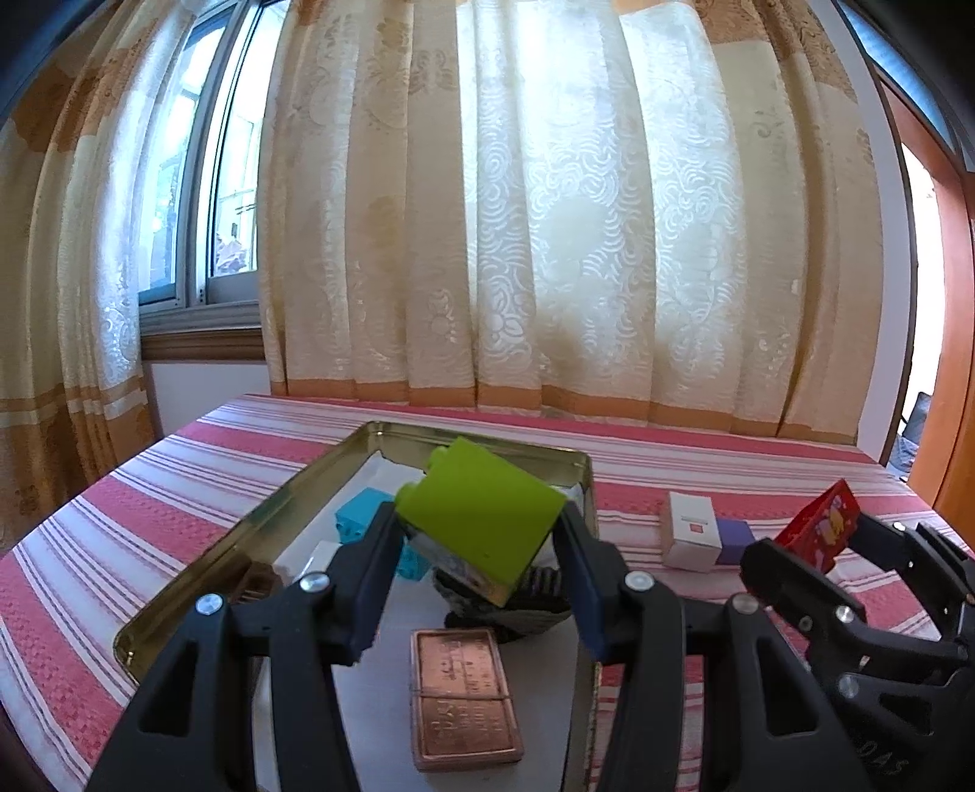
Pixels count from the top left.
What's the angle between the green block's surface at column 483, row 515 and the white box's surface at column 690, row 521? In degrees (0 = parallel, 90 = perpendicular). 33°
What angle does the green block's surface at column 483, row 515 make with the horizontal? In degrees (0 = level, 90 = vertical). 32°
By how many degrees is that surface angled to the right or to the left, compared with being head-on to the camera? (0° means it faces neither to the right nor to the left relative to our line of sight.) 1° to the right
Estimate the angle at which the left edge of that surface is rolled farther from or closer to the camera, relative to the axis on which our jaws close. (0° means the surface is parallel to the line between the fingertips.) 0°
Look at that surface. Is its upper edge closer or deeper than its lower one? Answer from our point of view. deeper
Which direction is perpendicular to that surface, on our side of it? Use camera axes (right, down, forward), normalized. [0.03, -0.65, -0.76]
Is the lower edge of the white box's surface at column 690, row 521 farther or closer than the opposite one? closer
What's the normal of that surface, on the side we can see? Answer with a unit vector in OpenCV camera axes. [0.04, -0.96, -0.28]
